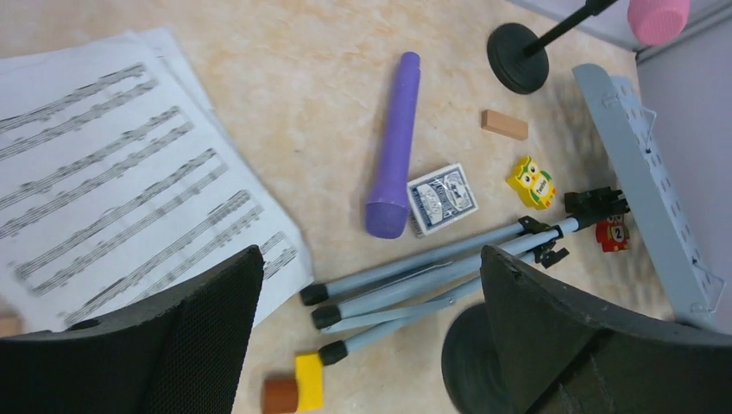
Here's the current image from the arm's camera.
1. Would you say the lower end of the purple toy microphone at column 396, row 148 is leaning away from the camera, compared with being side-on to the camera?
no
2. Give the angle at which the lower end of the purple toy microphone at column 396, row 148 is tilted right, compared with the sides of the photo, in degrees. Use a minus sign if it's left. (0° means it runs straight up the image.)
-8
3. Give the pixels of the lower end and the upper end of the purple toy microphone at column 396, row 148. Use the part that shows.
column 384, row 238 and column 409, row 51
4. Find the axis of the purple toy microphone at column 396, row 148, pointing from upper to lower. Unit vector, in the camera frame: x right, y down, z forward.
[-0.15, 0.92, -0.36]
